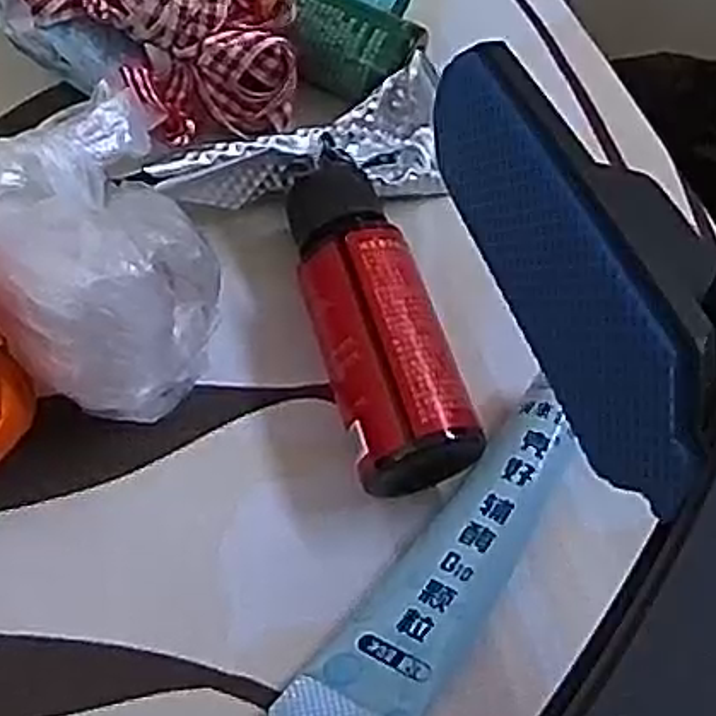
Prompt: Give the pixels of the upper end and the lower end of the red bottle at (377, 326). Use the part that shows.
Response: (318, 164) and (431, 487)

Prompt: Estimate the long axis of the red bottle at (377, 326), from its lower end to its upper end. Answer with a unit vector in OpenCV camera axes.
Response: [-0.29, -0.84, 0.46]

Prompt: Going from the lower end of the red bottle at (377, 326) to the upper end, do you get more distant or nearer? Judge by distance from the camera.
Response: More distant.

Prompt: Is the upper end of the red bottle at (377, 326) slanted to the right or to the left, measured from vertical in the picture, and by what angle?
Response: 19° left.

